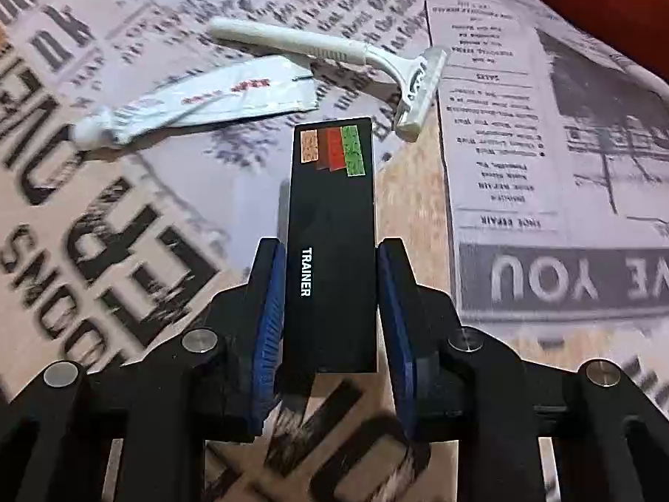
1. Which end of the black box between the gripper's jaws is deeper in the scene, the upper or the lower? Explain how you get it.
Ends: upper (329, 118); lower (329, 393)
Axis, lower to upper (right, down, forward): (-0.01, -0.94, 0.33)
Result: Upper
